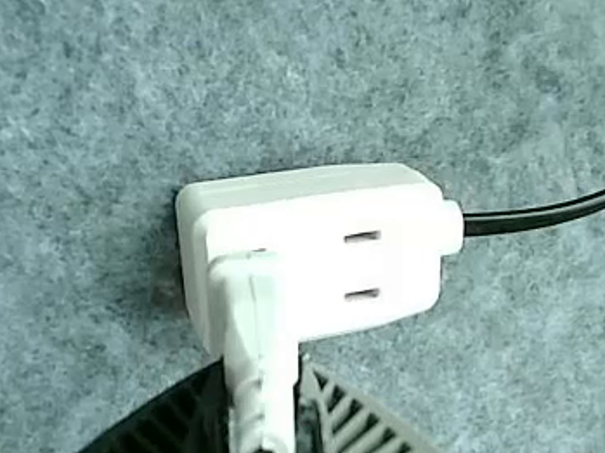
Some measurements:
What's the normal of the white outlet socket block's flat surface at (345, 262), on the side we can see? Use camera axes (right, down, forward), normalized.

x=0.43, y=0.27, z=-0.86

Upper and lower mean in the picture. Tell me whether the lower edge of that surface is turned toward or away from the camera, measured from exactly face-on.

Away from the camera

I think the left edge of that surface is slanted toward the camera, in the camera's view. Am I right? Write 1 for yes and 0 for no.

1

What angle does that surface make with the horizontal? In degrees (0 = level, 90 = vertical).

2 deg

